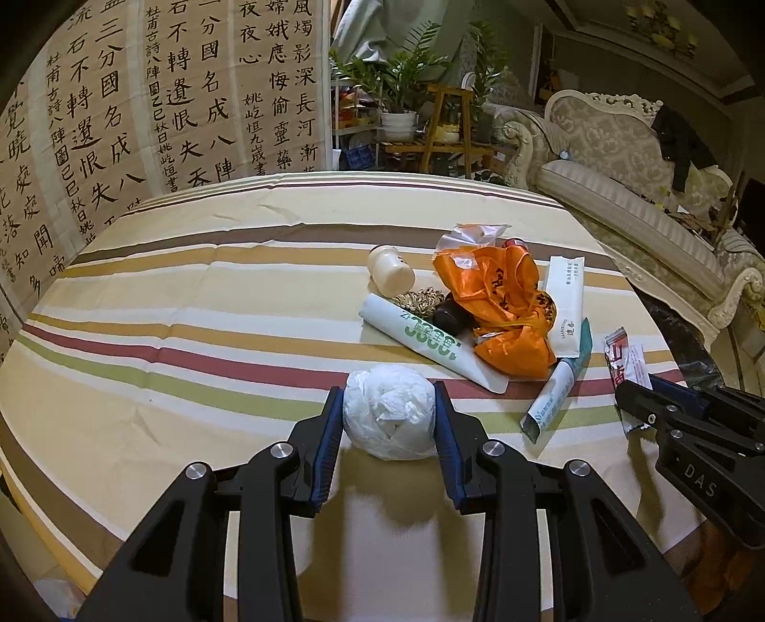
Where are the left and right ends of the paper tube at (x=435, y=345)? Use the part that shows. (x=363, y=302) and (x=506, y=389)
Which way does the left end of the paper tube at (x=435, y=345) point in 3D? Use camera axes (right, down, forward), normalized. [-0.81, -0.49, 0.32]
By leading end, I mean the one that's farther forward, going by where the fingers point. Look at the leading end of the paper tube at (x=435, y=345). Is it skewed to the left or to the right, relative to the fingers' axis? To the left.
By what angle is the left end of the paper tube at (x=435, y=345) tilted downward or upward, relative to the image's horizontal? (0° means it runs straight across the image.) 31° upward.
